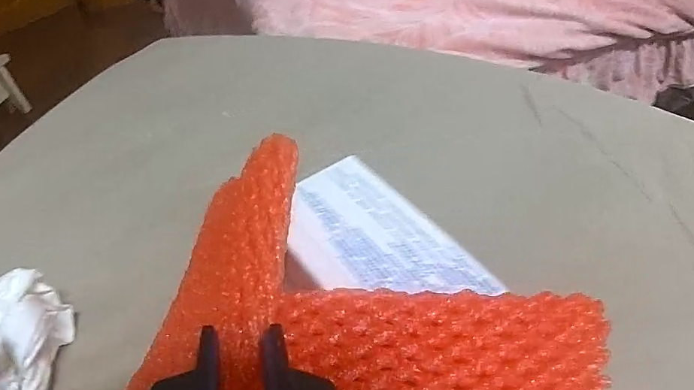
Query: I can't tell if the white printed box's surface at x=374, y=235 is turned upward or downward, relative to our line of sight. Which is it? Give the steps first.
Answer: Normal (right, down, forward): (-0.05, -0.72, -0.69)
Result: up
